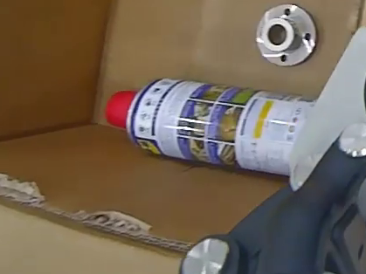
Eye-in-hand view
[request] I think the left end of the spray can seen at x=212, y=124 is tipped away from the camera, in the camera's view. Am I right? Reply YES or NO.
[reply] YES
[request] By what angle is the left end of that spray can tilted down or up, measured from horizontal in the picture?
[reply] Up by 11°
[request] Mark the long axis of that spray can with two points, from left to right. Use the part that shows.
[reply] x=106, y=104 and x=304, y=141
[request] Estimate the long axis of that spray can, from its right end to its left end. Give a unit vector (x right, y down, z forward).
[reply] (-0.79, -0.21, 0.57)
